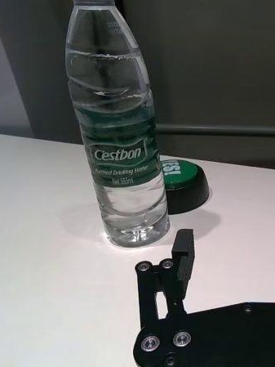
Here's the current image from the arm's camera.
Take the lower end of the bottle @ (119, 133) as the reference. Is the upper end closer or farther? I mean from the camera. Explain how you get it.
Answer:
Ends: upper (91, 0); lower (142, 245)
Axis, lower to upper (right, down, forward): [-0.16, -0.89, -0.43]
Result: closer
